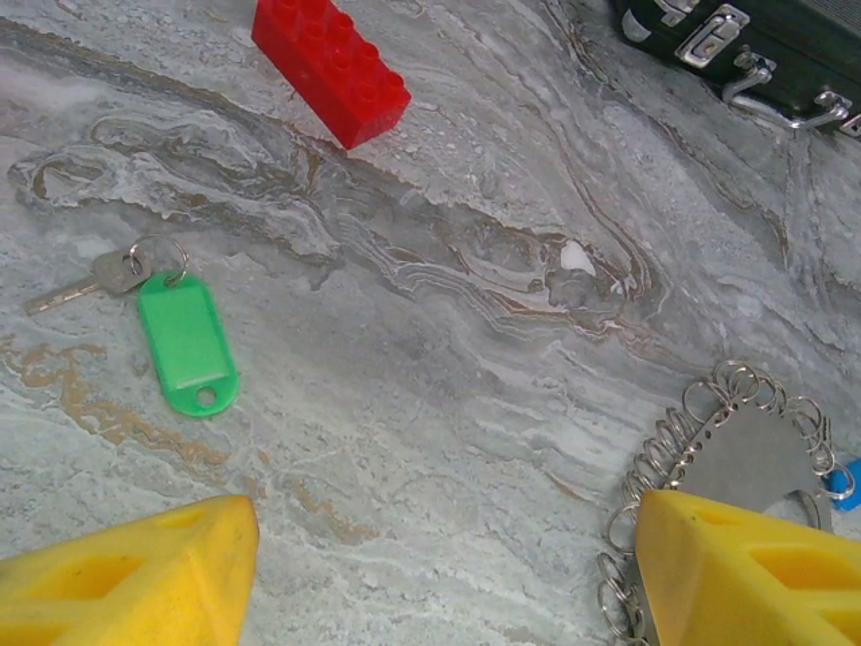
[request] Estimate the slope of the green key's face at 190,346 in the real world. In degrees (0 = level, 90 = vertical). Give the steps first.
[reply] Normal (right, down, forward): x=0.48, y=-0.32, z=-0.81
Up: x=0.43, y=-0.34, z=-0.84
Result: 4 degrees
